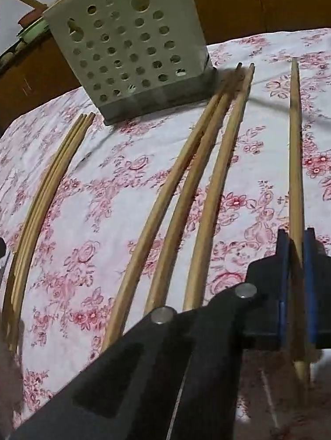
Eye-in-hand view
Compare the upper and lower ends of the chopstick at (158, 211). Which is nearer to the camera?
the lower end

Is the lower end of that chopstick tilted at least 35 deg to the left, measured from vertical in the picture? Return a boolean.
false

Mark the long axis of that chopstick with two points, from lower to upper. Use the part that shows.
(108, 353) and (231, 77)

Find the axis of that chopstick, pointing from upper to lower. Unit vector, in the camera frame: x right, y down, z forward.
[-0.39, 0.86, -0.33]

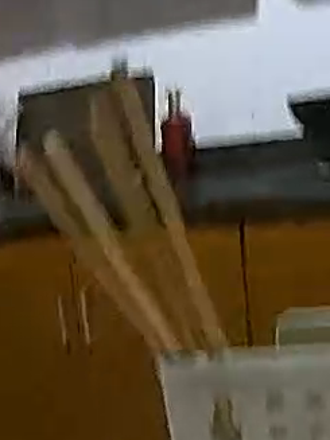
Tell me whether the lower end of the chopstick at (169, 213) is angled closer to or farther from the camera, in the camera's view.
farther from the camera

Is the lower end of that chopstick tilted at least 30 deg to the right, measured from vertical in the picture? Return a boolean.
false

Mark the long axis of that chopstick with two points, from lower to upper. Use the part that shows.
(221, 351) and (122, 74)

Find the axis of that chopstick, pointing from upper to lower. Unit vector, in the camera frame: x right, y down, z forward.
[0.35, 0.92, 0.14]

